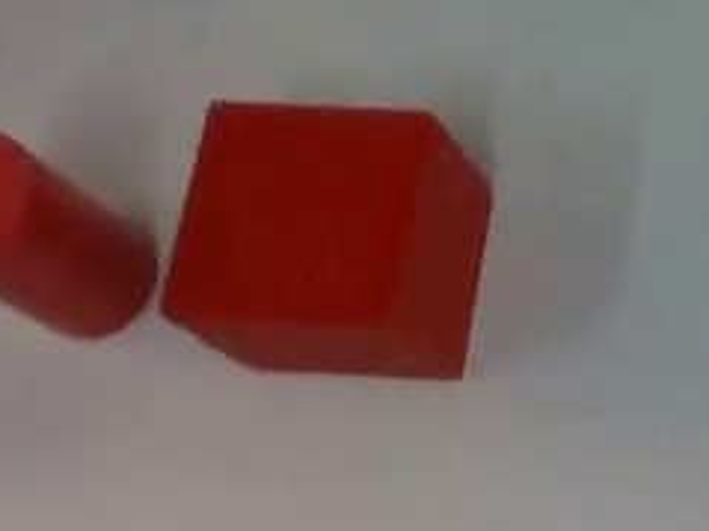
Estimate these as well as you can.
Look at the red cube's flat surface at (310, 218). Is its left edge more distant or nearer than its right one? More distant.
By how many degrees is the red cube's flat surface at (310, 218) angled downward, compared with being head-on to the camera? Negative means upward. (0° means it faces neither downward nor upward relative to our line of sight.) -21
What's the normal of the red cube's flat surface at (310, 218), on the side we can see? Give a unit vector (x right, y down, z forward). (-0.31, -0.31, -0.90)
